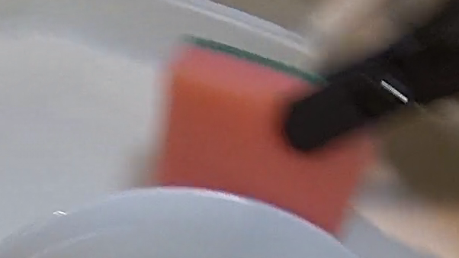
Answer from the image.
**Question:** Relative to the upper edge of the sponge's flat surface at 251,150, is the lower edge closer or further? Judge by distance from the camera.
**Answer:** Further

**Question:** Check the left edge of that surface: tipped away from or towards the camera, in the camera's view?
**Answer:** Away from the camera

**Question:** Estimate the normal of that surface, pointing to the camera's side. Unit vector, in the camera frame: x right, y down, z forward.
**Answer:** x=-0.16, y=0.36, z=-0.92

